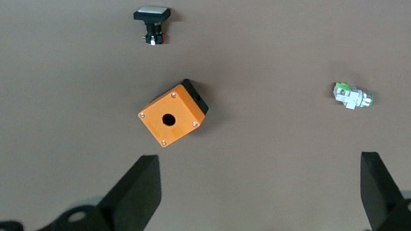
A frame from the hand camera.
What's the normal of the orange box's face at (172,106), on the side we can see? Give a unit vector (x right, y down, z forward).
[-0.24, 0.42, -0.87]
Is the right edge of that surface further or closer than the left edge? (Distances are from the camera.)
closer
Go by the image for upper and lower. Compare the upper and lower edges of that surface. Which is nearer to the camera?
the upper edge
